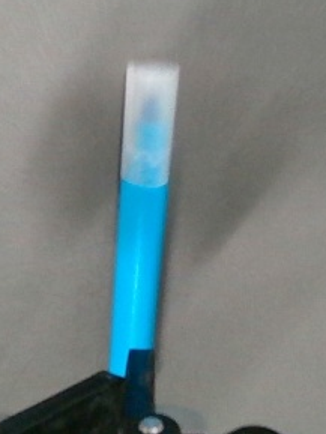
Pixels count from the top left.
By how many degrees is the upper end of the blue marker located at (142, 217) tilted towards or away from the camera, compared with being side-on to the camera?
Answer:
20° towards
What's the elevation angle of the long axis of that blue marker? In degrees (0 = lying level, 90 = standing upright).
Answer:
8°
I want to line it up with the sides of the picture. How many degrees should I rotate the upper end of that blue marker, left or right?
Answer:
turn it 4° left
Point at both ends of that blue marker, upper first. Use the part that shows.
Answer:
(153, 62) and (130, 376)
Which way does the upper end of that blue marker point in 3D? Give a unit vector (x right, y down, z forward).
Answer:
(0.08, -0.95, -0.31)
